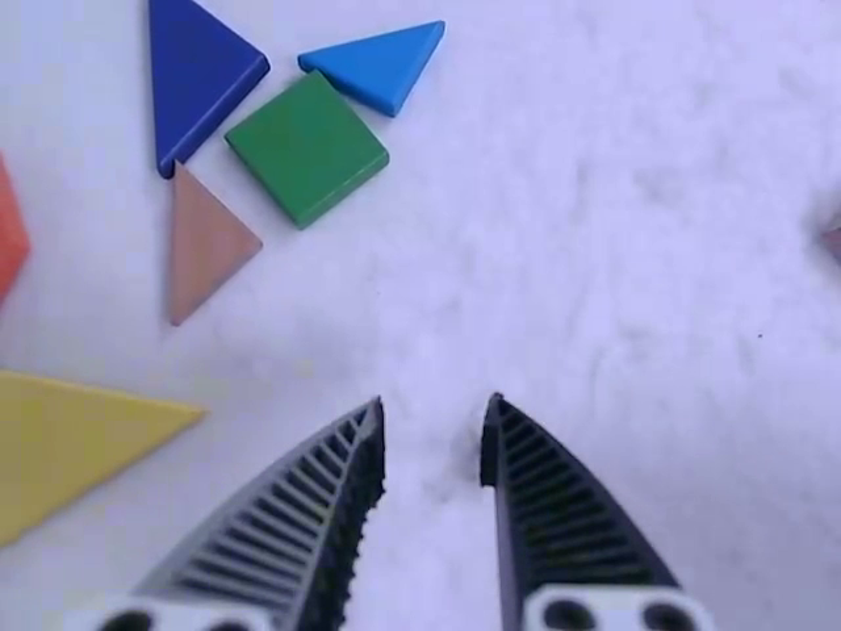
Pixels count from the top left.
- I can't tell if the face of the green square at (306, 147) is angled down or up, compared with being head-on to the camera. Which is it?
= up
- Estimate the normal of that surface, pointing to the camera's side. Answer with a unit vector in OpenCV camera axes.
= (0.01, -0.18, -0.98)
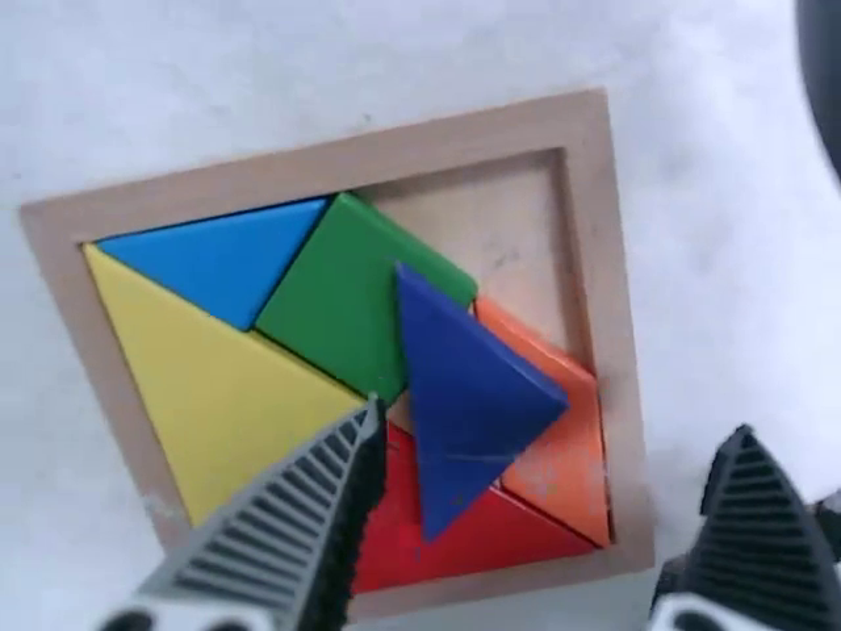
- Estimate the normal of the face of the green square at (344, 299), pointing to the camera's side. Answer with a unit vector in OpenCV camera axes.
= (0.03, 0.29, -0.96)
